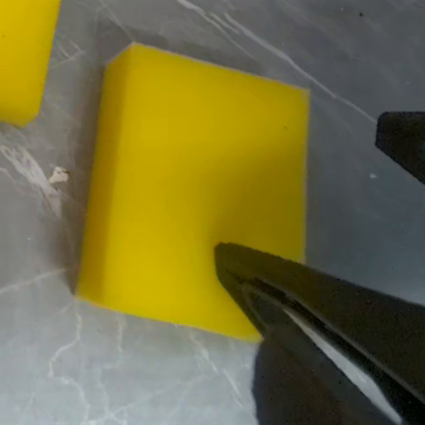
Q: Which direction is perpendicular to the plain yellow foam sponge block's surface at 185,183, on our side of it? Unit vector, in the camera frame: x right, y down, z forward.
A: [0.49, -0.06, -0.87]
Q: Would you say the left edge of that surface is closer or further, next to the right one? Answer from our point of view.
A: closer
